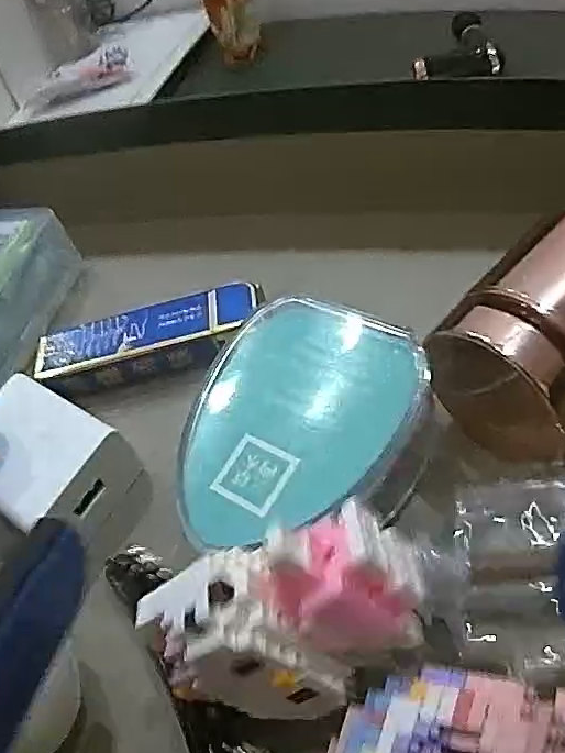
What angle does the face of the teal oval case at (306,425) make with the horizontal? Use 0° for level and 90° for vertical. 8 degrees.
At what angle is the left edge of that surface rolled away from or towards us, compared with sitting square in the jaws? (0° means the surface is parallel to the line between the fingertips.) Away from us by 14 degrees.
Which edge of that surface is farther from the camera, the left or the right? The left edge.
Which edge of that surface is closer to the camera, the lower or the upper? The lower edge.
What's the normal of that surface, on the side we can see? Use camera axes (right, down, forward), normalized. x=-0.28, y=-0.47, z=-0.84
